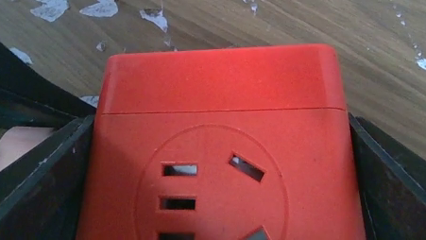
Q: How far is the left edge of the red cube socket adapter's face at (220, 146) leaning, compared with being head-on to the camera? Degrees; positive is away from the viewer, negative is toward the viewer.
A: 8
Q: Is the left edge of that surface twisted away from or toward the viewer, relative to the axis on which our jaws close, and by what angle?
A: 8° away
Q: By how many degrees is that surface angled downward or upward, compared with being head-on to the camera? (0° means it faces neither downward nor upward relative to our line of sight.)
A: 7° up
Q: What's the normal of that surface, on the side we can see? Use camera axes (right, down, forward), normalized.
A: (-0.16, -0.18, -0.97)
